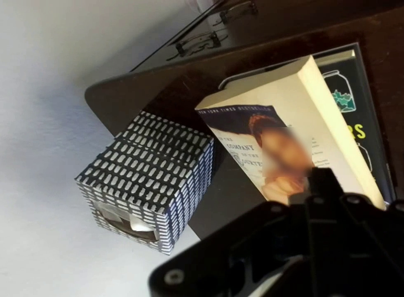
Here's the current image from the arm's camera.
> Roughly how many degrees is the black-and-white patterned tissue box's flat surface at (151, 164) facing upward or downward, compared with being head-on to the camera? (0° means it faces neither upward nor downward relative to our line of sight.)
Up by 37 degrees
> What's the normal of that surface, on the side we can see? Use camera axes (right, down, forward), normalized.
[0.00, -0.64, -0.77]
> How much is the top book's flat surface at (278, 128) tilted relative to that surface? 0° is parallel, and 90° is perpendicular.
87 degrees
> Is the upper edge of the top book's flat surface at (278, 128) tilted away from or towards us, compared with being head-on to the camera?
Towards
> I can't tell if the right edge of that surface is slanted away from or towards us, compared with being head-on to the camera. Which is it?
Towards
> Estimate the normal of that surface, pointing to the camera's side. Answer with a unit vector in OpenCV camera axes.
[-0.53, 0.62, -0.58]
